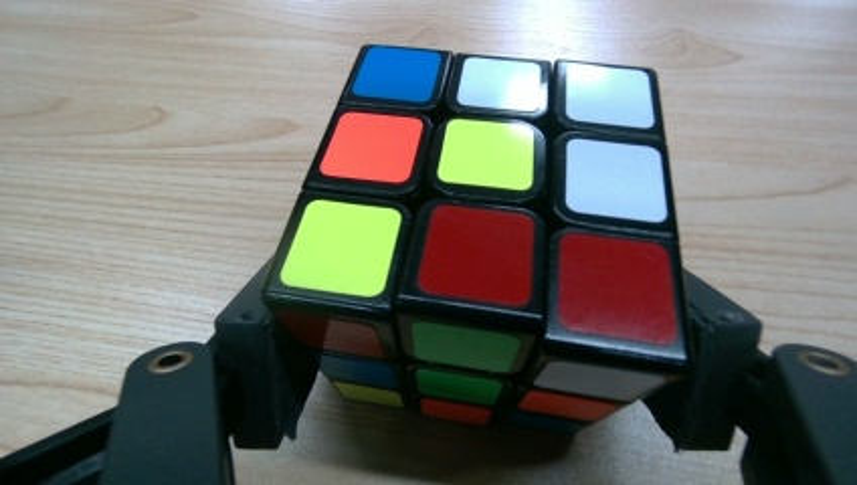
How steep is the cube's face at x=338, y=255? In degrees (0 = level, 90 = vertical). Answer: 2°
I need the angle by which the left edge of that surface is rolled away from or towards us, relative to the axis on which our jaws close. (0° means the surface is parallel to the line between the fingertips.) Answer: 3° away from us
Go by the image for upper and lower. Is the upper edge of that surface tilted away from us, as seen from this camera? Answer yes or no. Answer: yes
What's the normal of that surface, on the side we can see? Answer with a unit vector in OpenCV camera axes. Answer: x=-0.03, y=-0.50, z=-0.87
